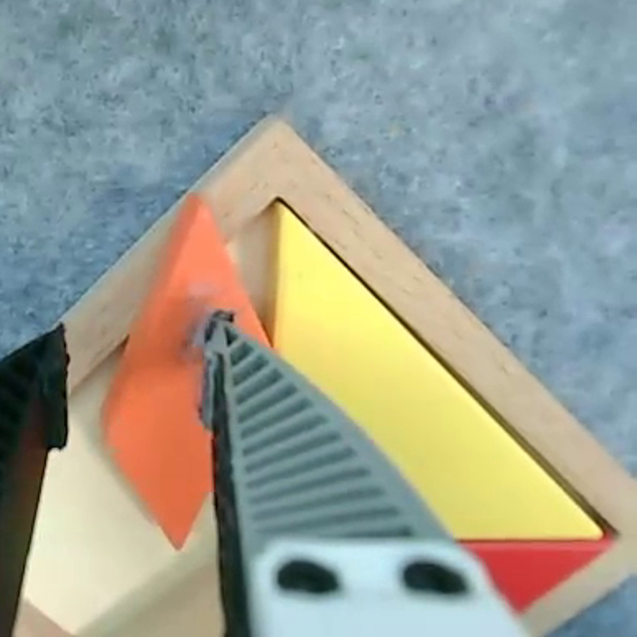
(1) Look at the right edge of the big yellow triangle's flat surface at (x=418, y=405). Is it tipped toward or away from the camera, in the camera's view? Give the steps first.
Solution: Normal (right, down, forward): x=0.24, y=0.35, z=-0.90
Result: Away from the camera
